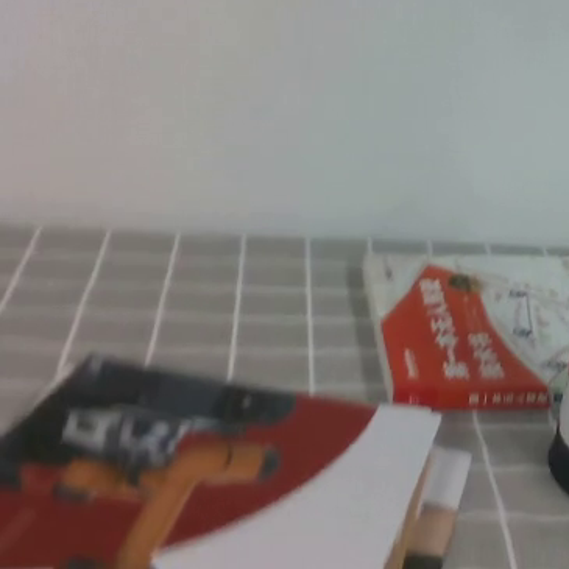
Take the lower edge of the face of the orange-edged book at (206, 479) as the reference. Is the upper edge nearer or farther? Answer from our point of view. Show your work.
Normal (right, down, forward): (0.00, -0.87, -0.49)
Result: Farther.
